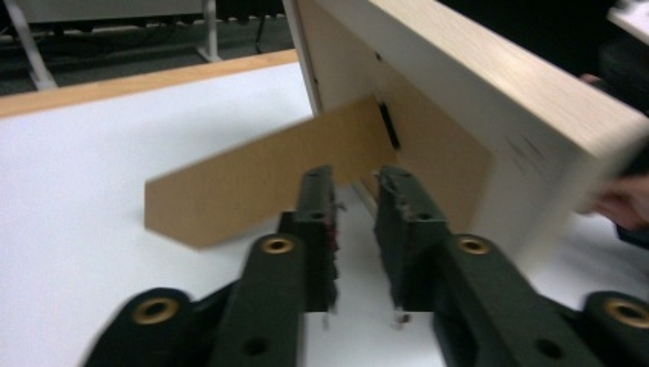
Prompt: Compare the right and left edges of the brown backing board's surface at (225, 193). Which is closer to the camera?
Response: right

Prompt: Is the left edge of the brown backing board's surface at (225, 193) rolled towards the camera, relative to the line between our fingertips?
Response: no

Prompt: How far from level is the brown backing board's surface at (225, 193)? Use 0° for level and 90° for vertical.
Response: 68°

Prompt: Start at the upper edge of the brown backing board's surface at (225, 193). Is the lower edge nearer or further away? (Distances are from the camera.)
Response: further away

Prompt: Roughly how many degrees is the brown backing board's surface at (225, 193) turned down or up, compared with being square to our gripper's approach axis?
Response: 1° down

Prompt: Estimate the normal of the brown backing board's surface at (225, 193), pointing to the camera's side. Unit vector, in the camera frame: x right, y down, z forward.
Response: x=-0.20, y=0.31, z=-0.93

